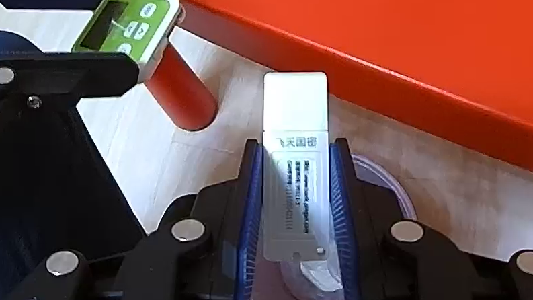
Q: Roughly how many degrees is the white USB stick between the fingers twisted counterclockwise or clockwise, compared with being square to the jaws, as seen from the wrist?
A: CW by 2 degrees
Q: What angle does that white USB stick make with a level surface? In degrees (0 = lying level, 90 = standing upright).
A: 13 degrees
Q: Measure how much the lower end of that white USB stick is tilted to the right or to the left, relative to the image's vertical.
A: Left by 2 degrees
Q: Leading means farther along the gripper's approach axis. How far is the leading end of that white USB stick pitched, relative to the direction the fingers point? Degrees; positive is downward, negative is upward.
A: -57
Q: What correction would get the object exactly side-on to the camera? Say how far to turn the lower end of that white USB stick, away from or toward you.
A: Turn it away from me by 3 degrees
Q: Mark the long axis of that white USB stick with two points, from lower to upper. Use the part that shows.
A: 293,261 and 300,72
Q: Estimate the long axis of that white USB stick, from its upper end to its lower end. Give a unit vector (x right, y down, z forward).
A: [-0.05, 1.00, -0.08]
